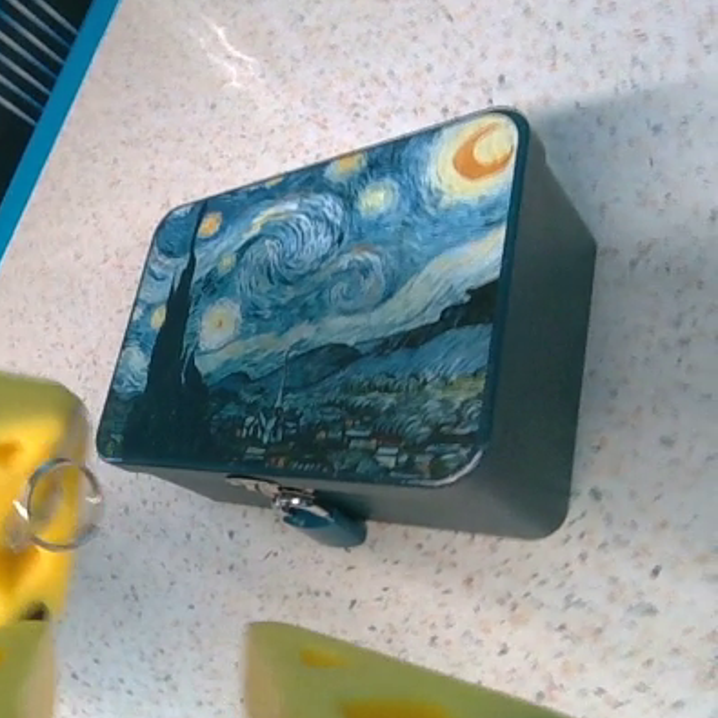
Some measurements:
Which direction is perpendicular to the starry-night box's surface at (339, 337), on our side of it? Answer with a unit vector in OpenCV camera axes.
[-0.50, -0.38, -0.77]
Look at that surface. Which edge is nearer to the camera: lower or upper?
the lower edge
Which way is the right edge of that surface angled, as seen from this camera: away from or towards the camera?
towards the camera
